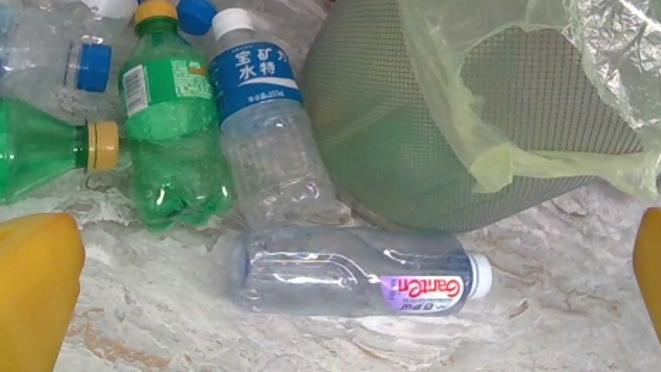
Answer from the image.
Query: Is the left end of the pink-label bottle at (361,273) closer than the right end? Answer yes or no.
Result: Yes.
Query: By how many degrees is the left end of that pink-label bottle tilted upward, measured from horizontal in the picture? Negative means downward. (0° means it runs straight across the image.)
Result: 3
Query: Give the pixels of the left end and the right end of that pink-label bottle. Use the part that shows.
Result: (234,266) and (491,280)
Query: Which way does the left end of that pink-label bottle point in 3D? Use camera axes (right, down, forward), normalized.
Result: [-0.94, -0.10, -0.32]
